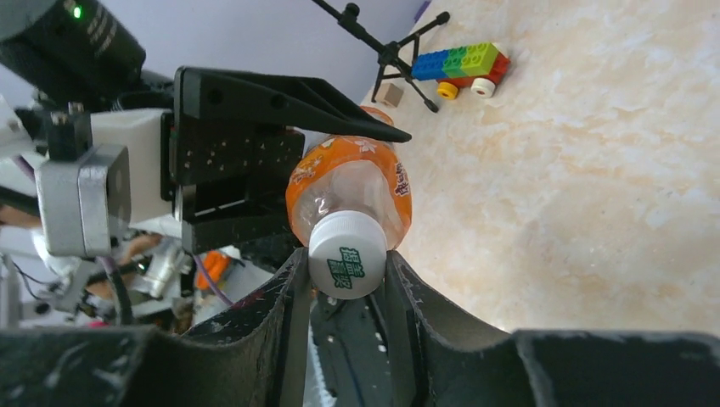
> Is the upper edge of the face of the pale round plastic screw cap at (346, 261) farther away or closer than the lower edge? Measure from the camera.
closer
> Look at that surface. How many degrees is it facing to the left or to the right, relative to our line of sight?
6° left
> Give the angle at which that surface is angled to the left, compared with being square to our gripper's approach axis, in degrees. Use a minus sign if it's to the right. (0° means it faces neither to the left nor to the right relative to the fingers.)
4
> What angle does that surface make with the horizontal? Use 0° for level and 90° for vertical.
65°
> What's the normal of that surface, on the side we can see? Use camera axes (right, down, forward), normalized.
x=-0.06, y=0.34, z=-0.94
